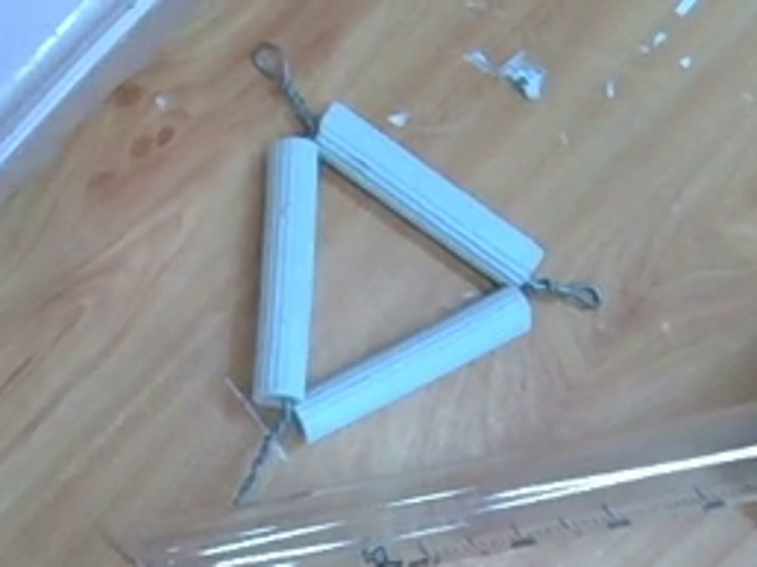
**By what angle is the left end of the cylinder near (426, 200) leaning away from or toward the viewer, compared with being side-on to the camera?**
5° toward

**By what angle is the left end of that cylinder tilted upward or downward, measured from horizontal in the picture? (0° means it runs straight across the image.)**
36° up

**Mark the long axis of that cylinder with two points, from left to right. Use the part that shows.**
(319, 122) and (532, 278)

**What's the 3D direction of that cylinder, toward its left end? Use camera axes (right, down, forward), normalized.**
x=-0.81, y=-0.58, z=-0.10

